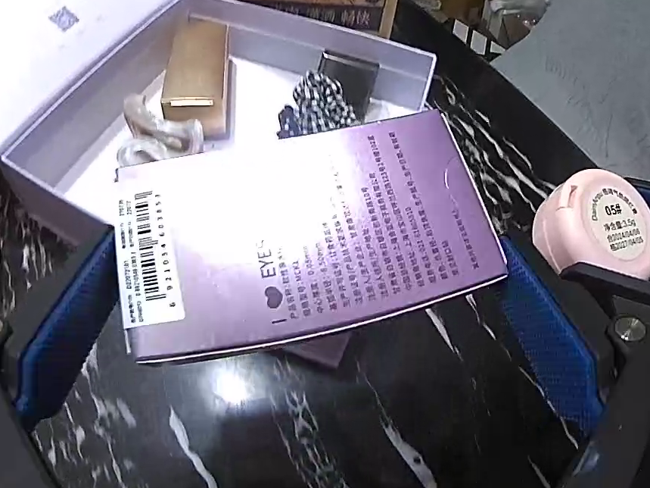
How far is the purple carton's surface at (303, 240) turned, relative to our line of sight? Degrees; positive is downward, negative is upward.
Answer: -17
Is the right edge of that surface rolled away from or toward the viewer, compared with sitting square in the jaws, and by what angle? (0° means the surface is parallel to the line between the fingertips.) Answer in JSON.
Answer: {"direction": "away", "degrees": 1}
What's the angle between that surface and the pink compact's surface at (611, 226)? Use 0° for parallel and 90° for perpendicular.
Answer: 9°
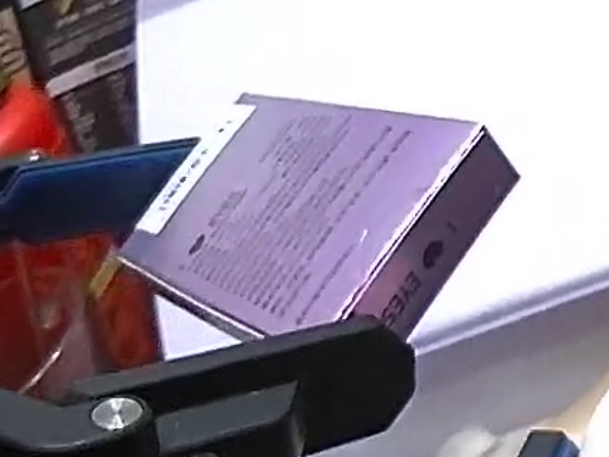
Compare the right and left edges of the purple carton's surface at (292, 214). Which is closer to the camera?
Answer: right
